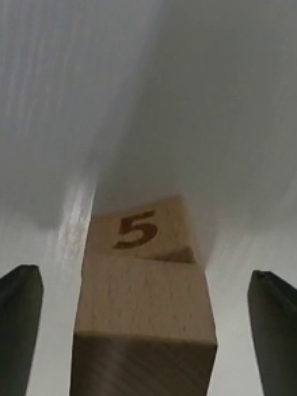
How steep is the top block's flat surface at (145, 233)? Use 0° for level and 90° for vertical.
88°.
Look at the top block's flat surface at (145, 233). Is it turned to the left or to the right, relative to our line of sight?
To the left.
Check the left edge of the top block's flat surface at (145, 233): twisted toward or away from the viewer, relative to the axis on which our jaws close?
Away from the viewer.
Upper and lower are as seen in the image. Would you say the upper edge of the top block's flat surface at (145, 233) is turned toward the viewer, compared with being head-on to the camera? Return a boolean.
False
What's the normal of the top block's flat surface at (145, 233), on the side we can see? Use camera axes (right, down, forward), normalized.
[-0.21, -0.86, -0.46]
